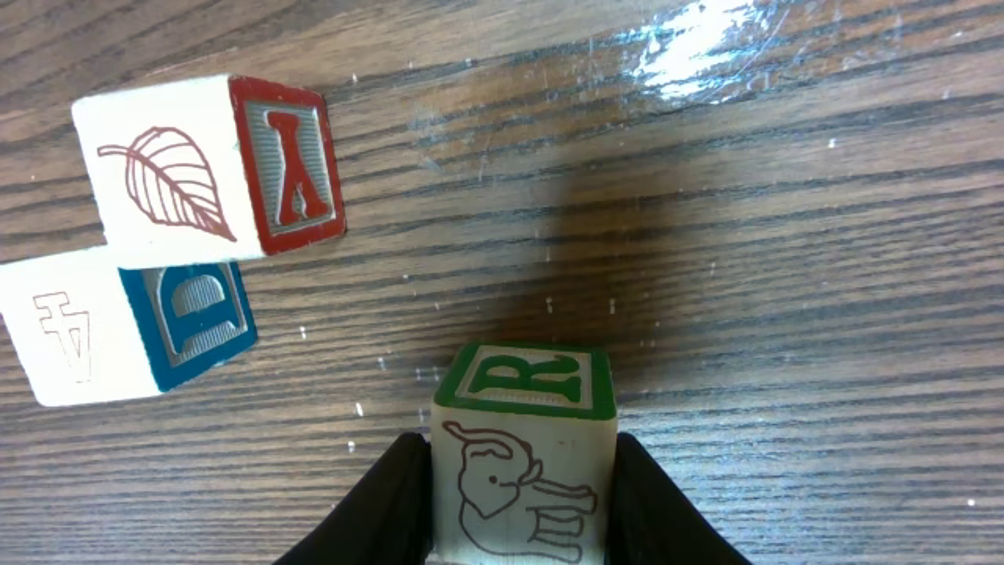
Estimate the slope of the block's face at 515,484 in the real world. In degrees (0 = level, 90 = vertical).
9 degrees
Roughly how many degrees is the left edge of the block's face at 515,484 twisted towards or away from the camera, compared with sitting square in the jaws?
away from the camera by 7 degrees
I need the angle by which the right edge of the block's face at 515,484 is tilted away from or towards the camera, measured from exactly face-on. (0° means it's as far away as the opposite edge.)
towards the camera by 6 degrees
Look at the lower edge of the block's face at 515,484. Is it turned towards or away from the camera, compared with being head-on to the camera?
away from the camera
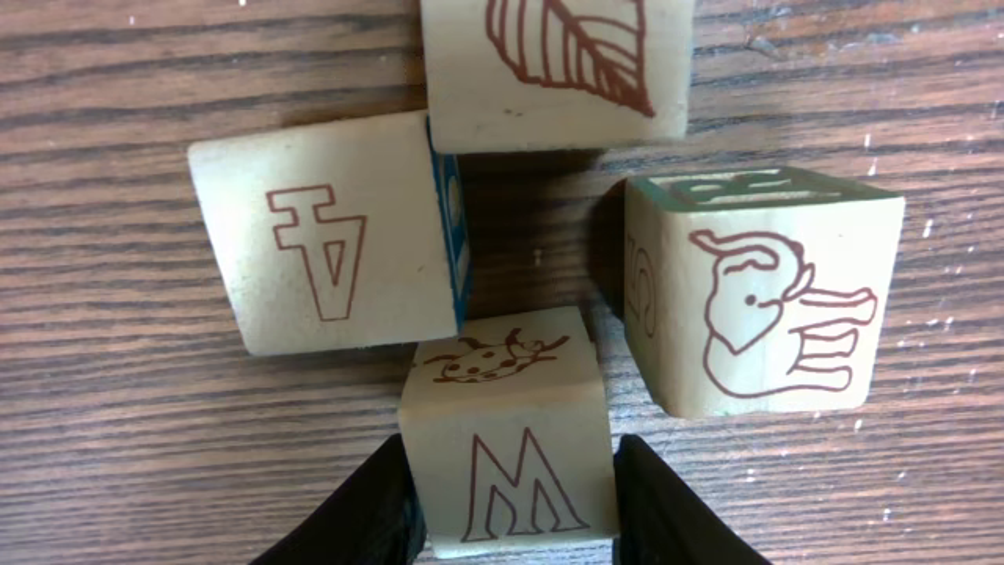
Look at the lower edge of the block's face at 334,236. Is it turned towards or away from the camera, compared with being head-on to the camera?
away from the camera
